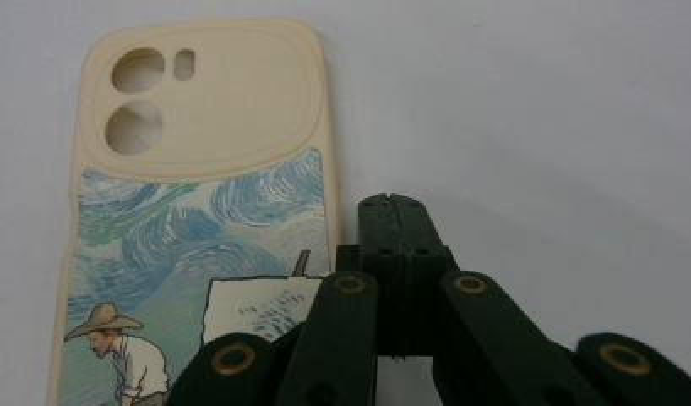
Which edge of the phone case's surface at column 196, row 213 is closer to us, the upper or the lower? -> Lower
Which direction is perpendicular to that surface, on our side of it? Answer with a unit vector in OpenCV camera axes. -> [0.00, -0.30, -0.95]
